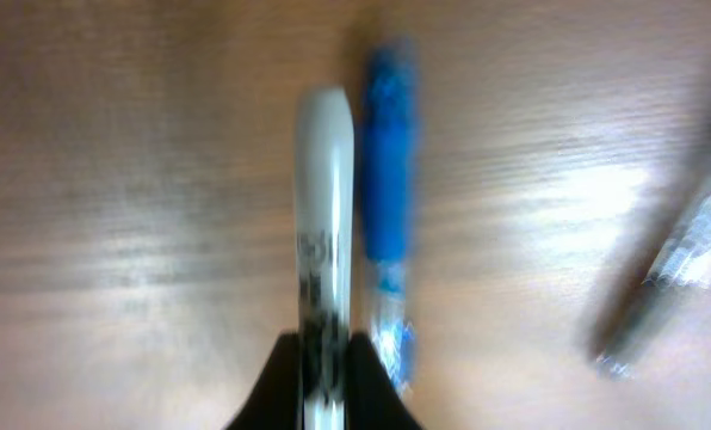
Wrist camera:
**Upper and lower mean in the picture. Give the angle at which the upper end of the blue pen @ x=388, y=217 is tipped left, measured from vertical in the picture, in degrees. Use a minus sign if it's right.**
-1

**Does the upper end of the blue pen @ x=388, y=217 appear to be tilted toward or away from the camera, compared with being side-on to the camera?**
Toward the camera

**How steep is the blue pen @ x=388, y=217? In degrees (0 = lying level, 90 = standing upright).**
1°

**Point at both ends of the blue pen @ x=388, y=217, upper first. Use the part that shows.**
x=390, y=43 and x=386, y=391

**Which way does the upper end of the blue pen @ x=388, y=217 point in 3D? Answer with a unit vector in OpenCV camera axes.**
[-0.04, -0.84, -0.55]

